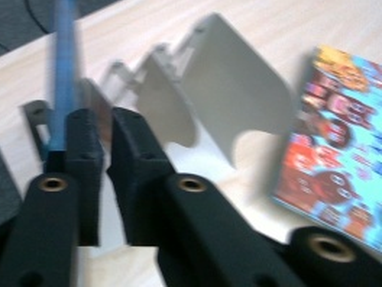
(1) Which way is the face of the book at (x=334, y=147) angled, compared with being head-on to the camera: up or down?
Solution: Up.
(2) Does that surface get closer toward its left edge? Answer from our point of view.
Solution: Yes.
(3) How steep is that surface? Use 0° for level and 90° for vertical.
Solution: 2 deg.
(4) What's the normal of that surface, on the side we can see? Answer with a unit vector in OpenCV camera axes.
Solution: [0.28, -0.37, -0.88]
